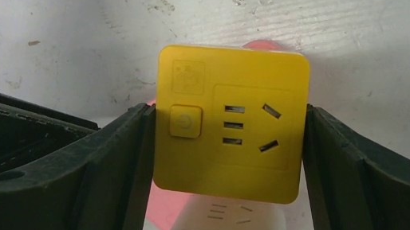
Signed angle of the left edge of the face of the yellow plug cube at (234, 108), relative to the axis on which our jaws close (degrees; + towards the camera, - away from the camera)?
-6
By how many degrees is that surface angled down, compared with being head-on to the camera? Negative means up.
9
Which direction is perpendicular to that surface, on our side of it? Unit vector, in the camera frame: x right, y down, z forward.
[-0.19, 0.17, -0.97]
